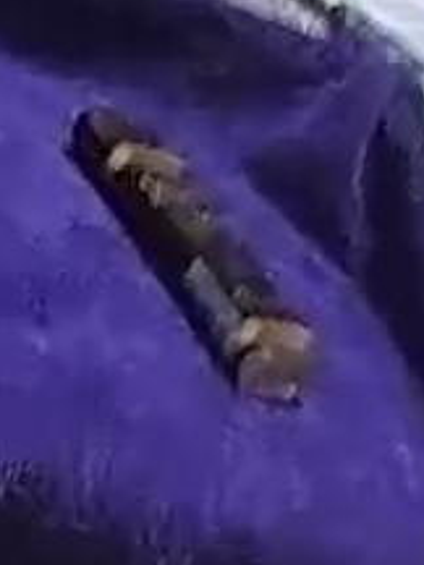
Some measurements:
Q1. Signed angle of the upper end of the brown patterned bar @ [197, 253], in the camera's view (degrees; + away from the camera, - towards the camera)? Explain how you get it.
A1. Ends: upper [89, 110]; lower [298, 400]
Axis, lower to upper (right, down, forward): [-0.47, -0.64, 0.61]
Result: 39

